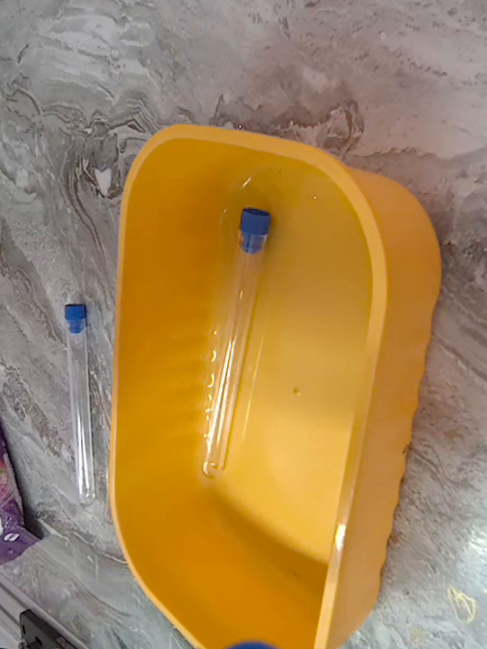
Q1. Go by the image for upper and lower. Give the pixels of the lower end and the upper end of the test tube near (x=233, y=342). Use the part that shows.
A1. (x=209, y=476) and (x=258, y=208)

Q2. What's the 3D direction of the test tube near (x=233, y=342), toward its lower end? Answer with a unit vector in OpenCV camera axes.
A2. x=-0.18, y=0.91, z=0.38

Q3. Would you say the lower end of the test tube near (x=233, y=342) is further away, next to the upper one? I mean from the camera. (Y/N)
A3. Y

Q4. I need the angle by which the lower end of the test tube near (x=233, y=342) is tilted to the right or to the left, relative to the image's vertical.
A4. 10° left

